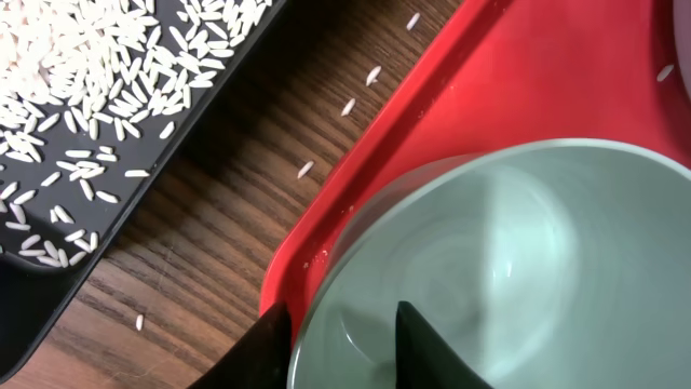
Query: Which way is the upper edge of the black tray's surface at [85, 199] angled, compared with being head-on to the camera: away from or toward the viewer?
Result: Toward the viewer
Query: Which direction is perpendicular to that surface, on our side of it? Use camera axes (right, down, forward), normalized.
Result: [0.15, 0.26, -0.95]
